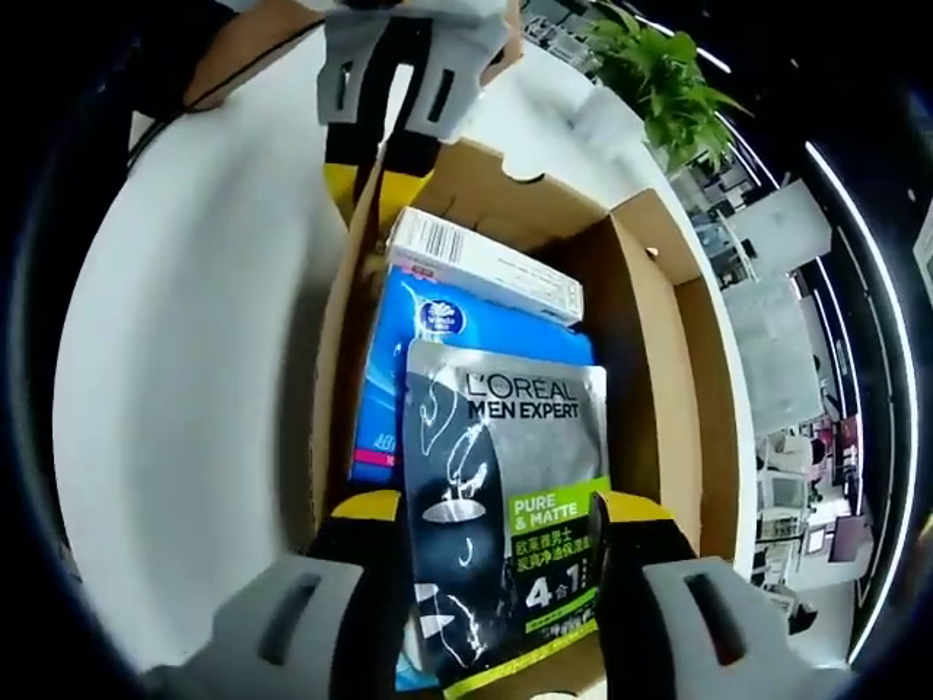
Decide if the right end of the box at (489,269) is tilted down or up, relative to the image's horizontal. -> Down
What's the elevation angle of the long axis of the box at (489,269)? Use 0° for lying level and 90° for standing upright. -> 2 degrees
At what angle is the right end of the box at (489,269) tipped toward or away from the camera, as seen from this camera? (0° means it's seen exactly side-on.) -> 24 degrees away
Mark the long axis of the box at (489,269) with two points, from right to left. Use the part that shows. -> (584,313) and (391,232)
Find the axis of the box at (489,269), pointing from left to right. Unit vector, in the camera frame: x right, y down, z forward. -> x=0.89, y=0.26, z=0.38
